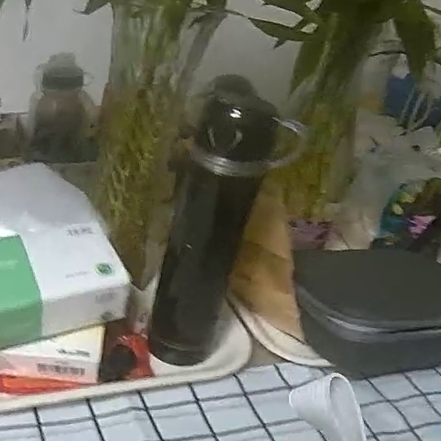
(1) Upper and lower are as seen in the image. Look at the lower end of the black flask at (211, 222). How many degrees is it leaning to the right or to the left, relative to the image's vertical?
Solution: 16 degrees left
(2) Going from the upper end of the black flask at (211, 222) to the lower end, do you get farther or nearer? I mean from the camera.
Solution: Farther
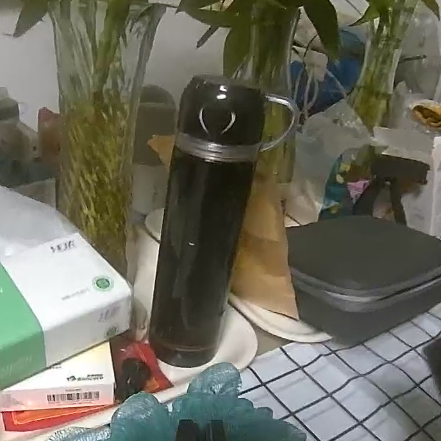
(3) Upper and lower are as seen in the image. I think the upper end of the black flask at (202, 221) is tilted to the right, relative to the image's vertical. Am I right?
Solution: Yes
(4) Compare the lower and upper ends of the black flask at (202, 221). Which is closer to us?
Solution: Upper
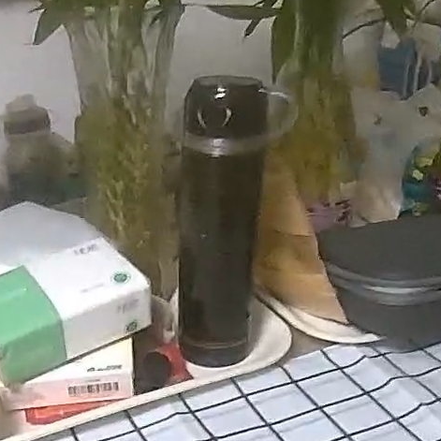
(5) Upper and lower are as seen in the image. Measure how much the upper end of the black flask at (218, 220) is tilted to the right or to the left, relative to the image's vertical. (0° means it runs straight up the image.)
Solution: 3 degrees right
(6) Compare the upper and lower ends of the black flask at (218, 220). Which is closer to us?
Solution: Upper
